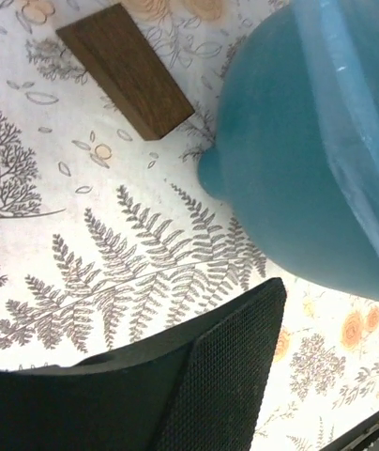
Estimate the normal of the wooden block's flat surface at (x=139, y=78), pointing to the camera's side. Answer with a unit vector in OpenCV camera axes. [0.54, 0.07, -0.84]
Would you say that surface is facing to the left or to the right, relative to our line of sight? to the right
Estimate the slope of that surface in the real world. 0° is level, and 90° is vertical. 1°
